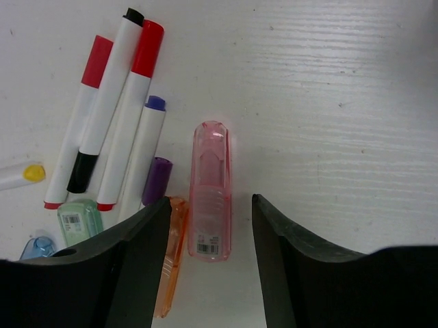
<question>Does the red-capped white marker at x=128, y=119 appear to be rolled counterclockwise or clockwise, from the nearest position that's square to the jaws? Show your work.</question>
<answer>Ends: upper x=155, y=22; lower x=104, y=211
Axis, lower to upper (right, down, forward): [0.33, -0.92, -0.21]
Fingers: [0.00, -0.76, 0.65]
Result: CW</answer>
